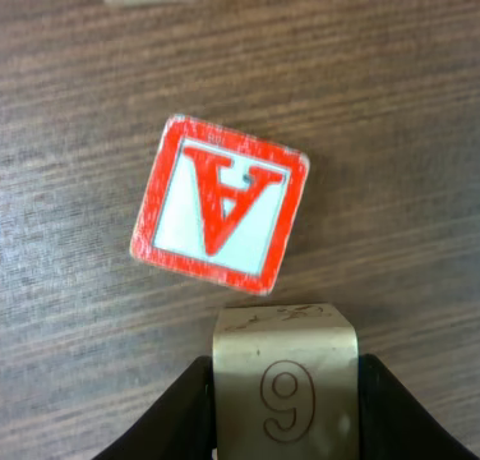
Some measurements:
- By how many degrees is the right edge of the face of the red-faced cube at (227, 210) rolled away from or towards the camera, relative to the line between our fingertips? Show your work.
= Normal (right, down, forward): x=-0.07, y=0.09, z=-0.99
Line between the fingertips: x=0.99, y=0.01, z=-0.12
Result: away by 3°
